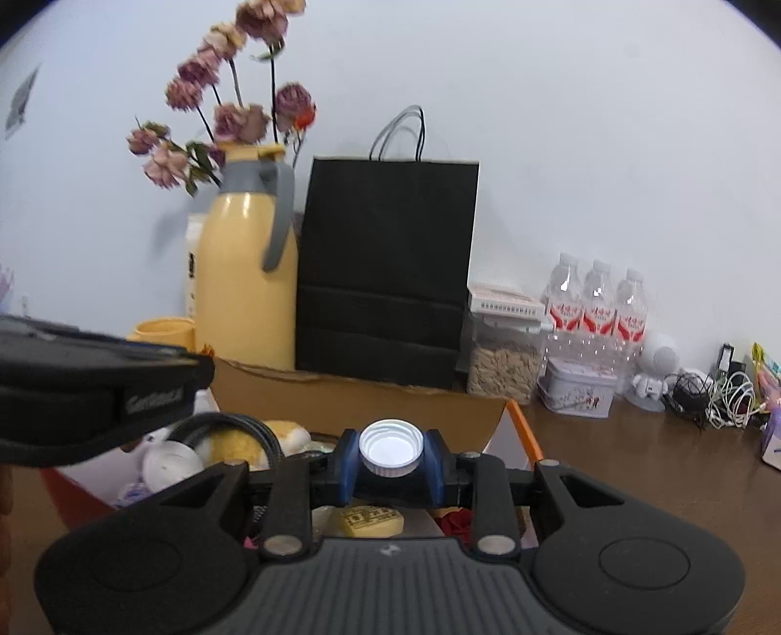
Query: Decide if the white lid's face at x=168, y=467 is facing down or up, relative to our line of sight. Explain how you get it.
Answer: Normal (right, down, forward): [0.59, -0.58, -0.57]
Result: Up
